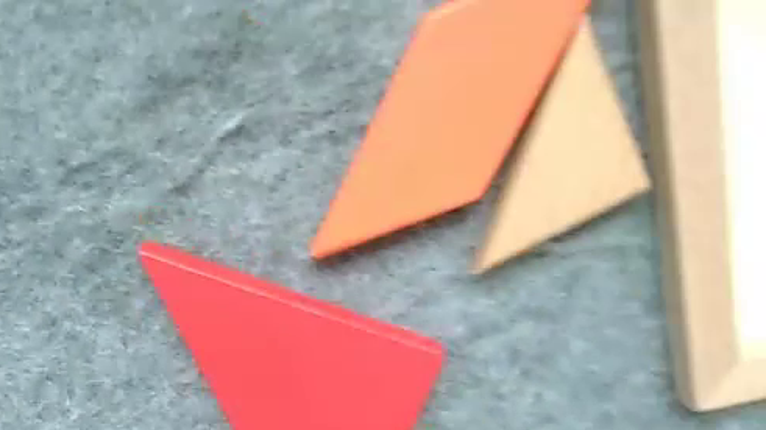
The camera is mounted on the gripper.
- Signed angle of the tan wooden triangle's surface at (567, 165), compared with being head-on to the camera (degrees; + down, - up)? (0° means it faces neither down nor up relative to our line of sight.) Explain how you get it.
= Normal (right, down, forward): (0.06, 0.13, -0.99)
Result: 5
